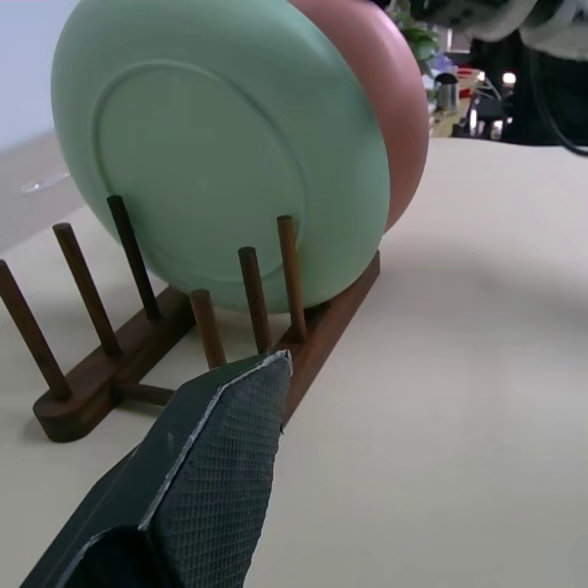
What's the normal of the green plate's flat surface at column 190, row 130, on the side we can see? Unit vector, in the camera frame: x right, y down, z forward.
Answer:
(-0.42, 0.51, -0.75)
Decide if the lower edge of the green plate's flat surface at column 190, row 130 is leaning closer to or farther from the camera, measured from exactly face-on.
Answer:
farther
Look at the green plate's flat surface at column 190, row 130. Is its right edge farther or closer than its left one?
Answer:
closer
